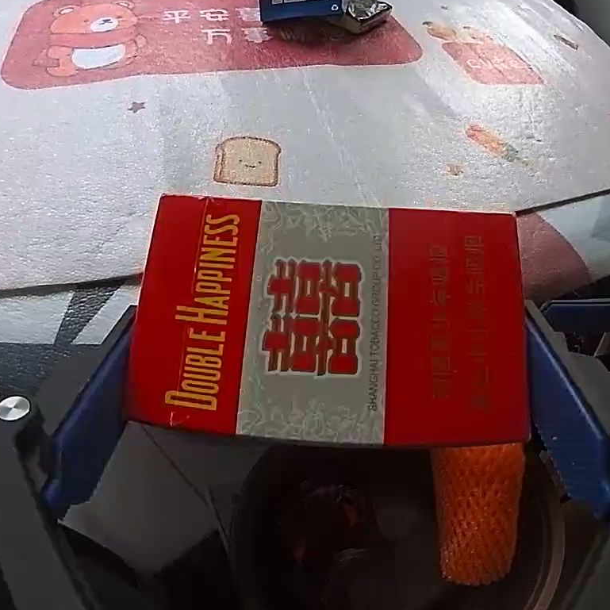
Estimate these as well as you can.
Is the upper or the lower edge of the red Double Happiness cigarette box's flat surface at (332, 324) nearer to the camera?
Lower

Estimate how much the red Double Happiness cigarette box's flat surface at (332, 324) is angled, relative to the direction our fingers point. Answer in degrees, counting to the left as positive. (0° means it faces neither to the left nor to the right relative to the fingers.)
0

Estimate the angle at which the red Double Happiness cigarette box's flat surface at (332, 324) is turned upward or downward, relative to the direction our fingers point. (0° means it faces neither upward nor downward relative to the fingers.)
Up by 44°

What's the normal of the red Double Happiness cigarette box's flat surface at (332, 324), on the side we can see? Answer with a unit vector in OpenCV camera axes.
(-0.02, -0.23, -0.97)

